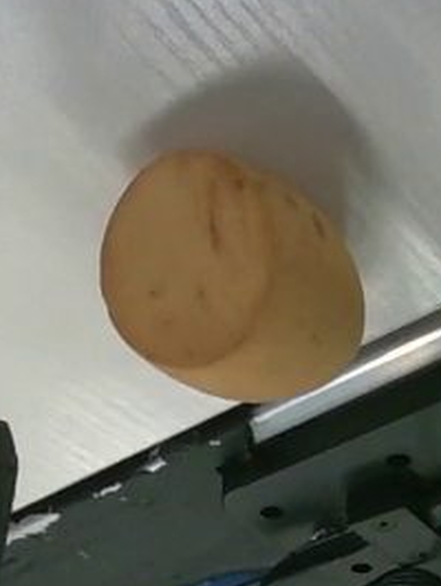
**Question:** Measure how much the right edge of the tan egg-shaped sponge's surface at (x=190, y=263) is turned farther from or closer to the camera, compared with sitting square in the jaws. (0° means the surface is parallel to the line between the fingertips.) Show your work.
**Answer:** Normal (right, down, forward): x=-0.49, y=-0.01, z=-0.87
Line between the fingertips: x=1.00, y=0.00, z=-0.02
Result: 28° closer

